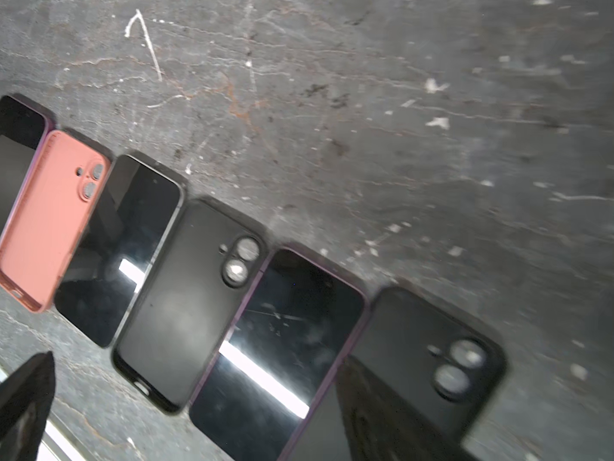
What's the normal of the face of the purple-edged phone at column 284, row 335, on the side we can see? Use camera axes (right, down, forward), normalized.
(0.08, 0.04, -1.00)

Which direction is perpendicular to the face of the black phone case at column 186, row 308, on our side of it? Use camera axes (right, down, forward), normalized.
(0.10, 0.02, -1.00)

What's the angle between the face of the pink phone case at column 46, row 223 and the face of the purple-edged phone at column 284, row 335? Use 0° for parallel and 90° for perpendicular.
1°.

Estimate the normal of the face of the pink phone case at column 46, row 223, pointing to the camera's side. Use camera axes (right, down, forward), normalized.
(0.10, 0.02, -1.00)

